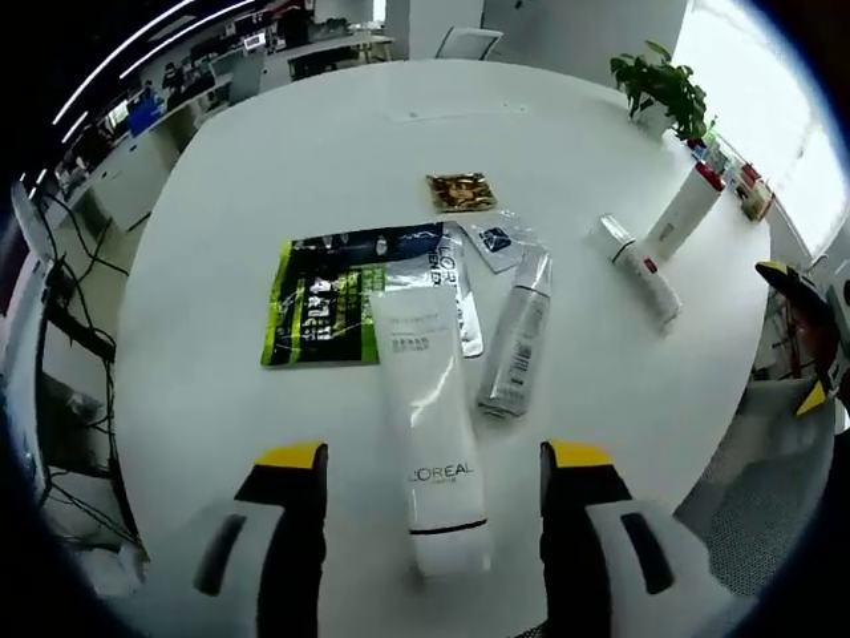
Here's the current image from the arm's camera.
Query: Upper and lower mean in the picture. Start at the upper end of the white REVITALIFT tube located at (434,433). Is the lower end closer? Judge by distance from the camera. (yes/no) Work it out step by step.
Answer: Ends: lower (460,574); upper (411,287)
Axis, upper to lower (right, down, forward): (0.14, 0.83, -0.54)
Result: Yes.
